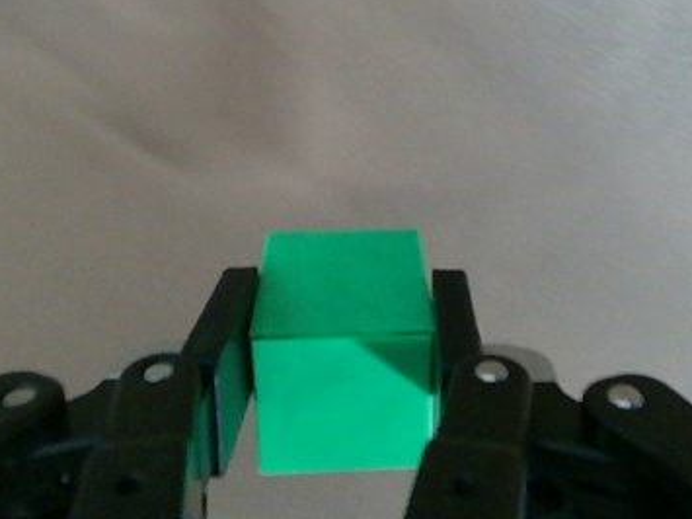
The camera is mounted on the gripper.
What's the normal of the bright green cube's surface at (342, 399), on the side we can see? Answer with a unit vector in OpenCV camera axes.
(-0.09, 0.49, -0.87)
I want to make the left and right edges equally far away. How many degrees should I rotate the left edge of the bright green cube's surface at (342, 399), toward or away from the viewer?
turn it 7 deg toward the viewer
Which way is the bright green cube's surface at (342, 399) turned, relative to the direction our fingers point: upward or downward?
downward
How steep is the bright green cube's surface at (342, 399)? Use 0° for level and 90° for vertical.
13 deg
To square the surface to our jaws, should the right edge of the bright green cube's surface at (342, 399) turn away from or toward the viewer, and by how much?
turn it 2 deg away from the viewer
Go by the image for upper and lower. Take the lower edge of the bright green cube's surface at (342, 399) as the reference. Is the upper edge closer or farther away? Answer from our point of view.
closer
